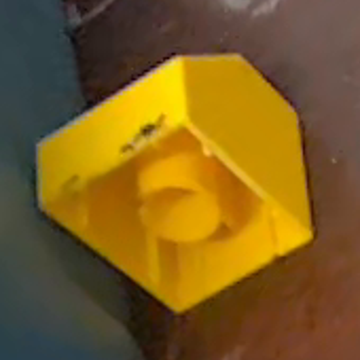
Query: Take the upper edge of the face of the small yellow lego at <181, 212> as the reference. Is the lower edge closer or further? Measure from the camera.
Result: further
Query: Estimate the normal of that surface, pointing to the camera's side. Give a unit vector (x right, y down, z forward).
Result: x=-0.02, y=0.67, z=-0.75
